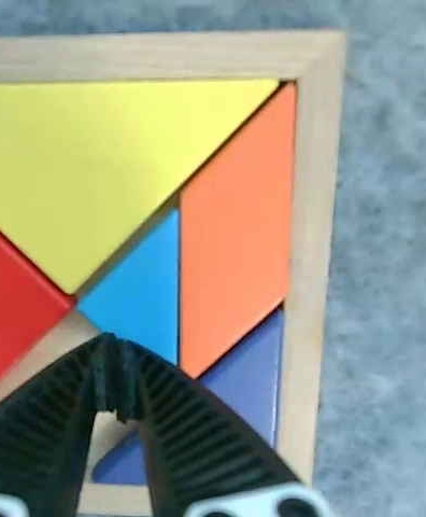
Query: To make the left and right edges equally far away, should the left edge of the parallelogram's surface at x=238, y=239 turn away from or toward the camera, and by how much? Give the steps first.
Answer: Normal (right, down, forward): [0.08, 0.18, -0.98]
Result: turn it away from the camera by 8 deg
